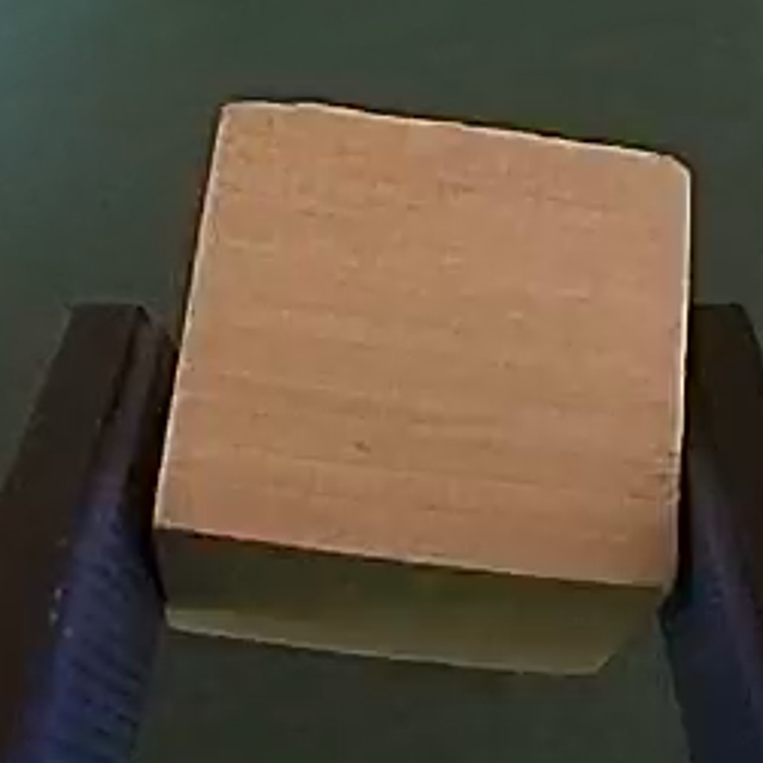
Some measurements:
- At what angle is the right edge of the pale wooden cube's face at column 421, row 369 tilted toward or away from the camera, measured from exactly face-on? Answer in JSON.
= {"direction": "away", "degrees": 5}
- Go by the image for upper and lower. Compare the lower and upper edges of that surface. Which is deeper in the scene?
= the upper edge
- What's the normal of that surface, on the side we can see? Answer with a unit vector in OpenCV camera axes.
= (0.06, -0.38, -0.92)
